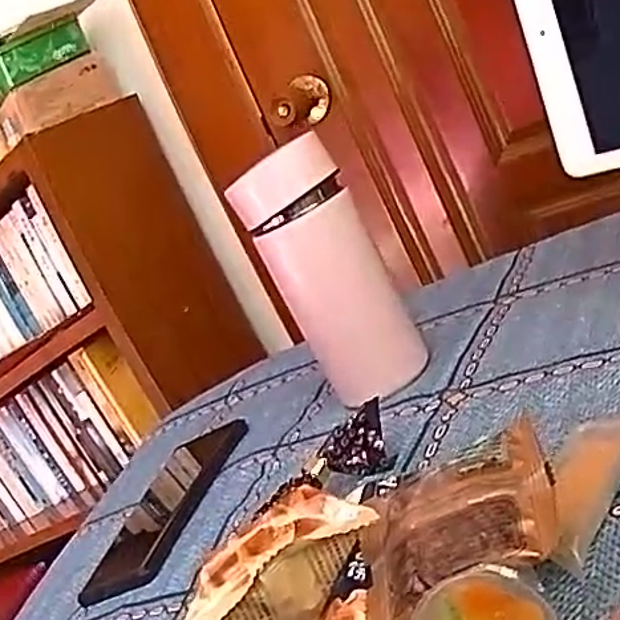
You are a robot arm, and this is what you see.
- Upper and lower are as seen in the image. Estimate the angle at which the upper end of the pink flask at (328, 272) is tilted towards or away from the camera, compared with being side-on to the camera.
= 13 deg towards the camera
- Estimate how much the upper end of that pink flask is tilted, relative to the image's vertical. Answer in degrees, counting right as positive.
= -27
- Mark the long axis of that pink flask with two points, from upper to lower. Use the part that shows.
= (269, 150) and (392, 395)
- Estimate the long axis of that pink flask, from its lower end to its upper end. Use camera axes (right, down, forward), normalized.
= (-0.47, -0.84, -0.25)
